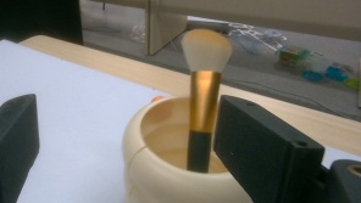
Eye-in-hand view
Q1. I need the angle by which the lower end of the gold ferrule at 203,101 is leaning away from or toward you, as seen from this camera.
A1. 0 degrees.

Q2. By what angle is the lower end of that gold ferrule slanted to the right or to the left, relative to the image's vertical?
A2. To the left by 4 degrees.

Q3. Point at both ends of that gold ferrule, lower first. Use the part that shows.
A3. 201,131 and 205,70

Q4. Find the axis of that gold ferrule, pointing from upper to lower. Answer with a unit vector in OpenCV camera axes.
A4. (-0.08, 1.00, 0.00)

